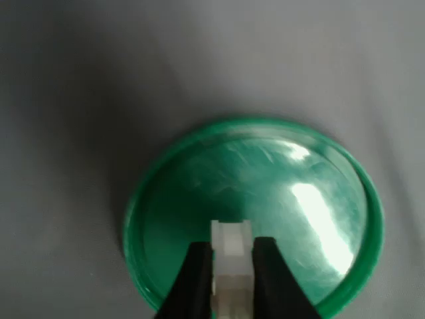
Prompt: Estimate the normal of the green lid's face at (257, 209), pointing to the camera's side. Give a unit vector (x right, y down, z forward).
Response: [0.01, 0.38, -0.93]

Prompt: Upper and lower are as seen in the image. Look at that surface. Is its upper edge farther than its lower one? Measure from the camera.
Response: No

